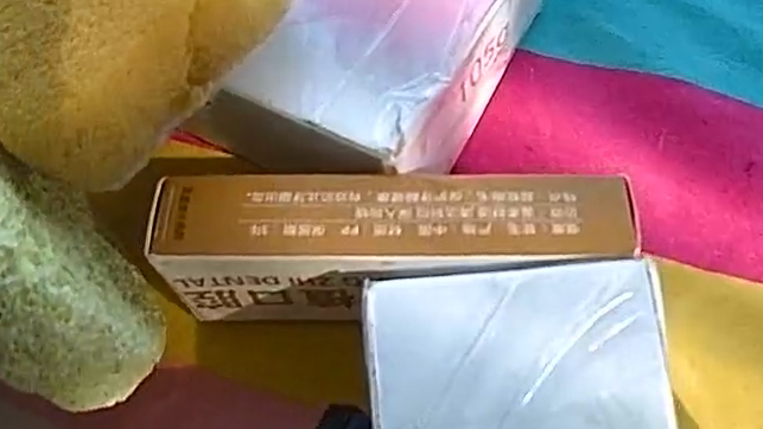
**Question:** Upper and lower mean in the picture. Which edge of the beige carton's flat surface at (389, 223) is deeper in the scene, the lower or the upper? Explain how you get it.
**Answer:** Normal (right, down, forward): [-0.08, -0.46, -0.88]
Result: The upper edge.

